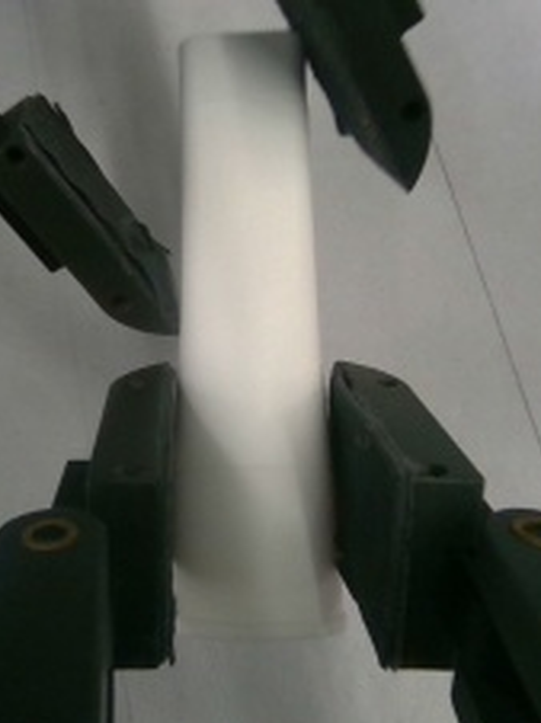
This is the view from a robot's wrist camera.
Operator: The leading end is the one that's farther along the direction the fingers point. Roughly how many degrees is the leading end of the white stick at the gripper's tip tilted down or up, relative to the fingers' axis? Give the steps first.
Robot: Ends: upper (x=233, y=35); lower (x=262, y=635)
Axis, lower to upper (right, down, forward): x=-0.05, y=-0.98, z=0.21
Fingers: x=-0.11, y=-0.27, z=0.96
Result: up by 62°
